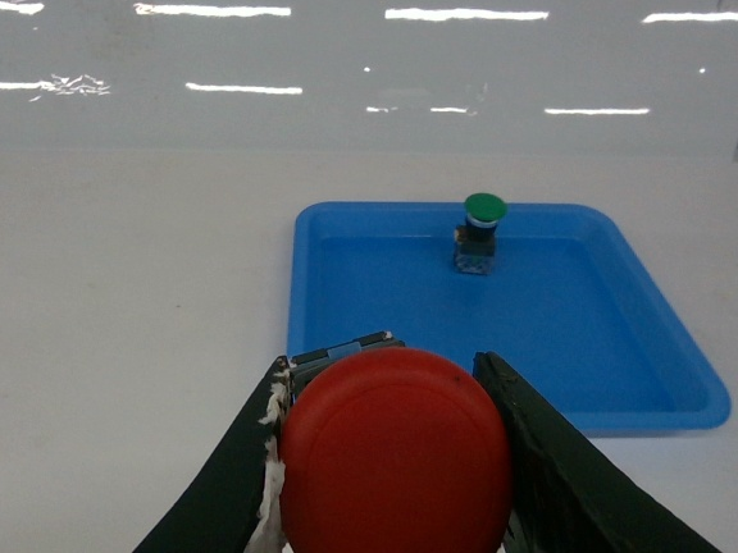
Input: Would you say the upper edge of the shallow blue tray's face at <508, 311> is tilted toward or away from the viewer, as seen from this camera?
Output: away
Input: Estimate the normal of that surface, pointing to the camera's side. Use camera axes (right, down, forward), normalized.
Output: (0.07, -0.71, -0.70)
